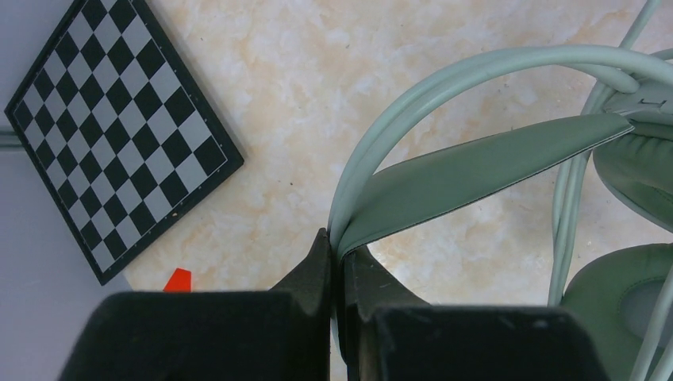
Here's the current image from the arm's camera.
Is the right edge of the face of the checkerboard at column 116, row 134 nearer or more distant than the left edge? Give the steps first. Normal (right, down, forward): [-0.36, 0.12, -0.92]
Result: Nearer.
